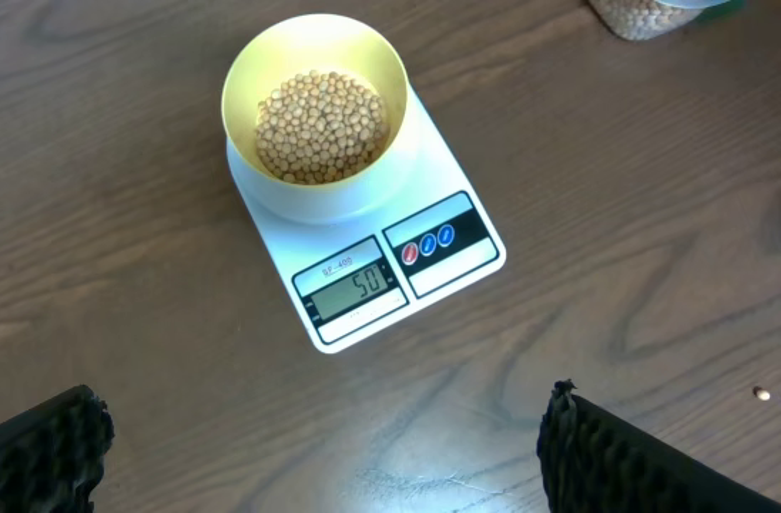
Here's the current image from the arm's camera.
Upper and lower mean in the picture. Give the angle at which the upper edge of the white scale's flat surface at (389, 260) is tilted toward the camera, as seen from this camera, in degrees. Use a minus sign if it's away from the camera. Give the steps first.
Normal (right, down, forward): [0.11, -0.09, -0.99]
Result: -5

